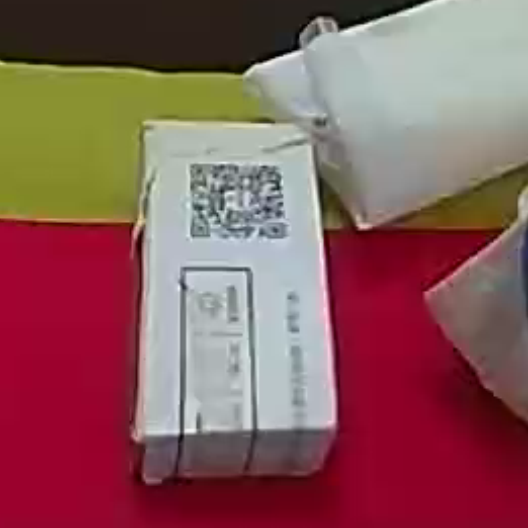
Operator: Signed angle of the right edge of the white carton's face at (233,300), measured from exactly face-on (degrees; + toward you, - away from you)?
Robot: -6
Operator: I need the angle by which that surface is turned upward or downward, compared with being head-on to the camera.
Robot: Up by 33°
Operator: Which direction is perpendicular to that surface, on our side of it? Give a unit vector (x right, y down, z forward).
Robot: [0.11, -0.56, -0.82]
